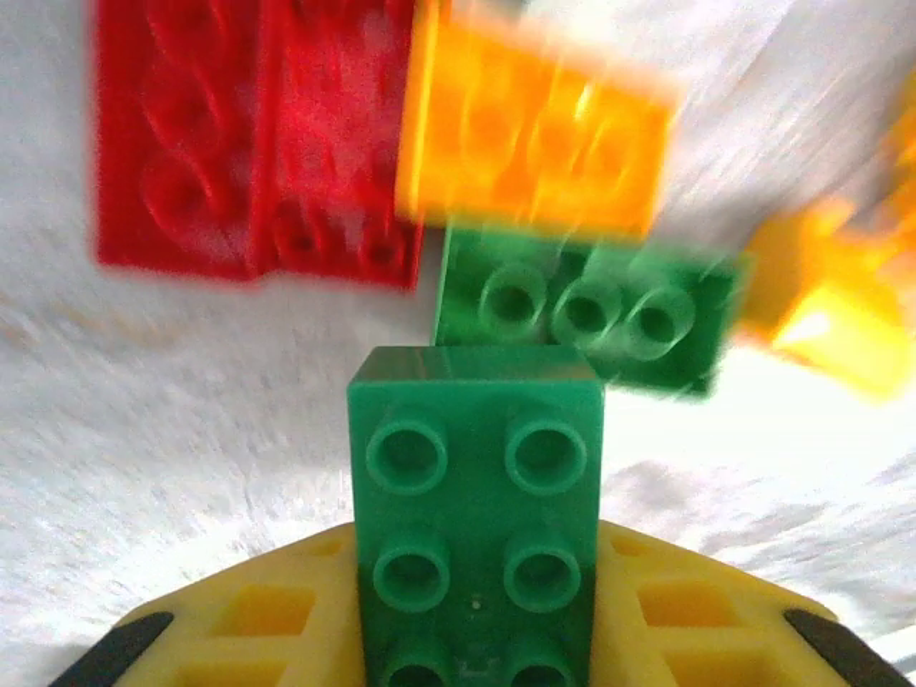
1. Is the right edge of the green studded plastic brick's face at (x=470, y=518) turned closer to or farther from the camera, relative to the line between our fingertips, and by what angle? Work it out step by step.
Normal (right, down, forward): (-0.01, 0.17, -0.99)
Line between the fingertips: (1.00, 0.00, -0.03)
Result: Farther by 1°
